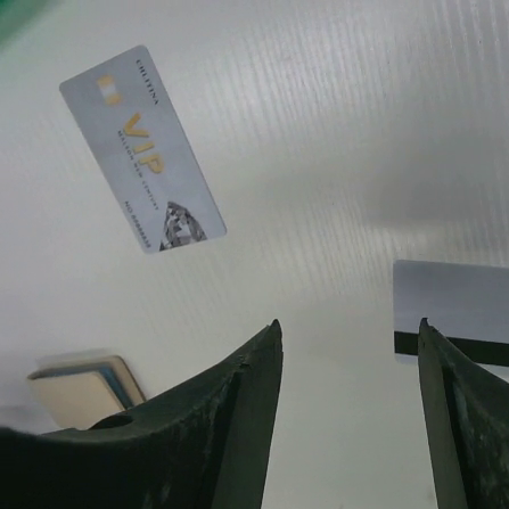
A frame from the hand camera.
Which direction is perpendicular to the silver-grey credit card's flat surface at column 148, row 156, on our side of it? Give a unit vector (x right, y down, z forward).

x=-0.48, y=0.40, z=-0.78

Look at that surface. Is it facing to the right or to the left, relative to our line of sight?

left

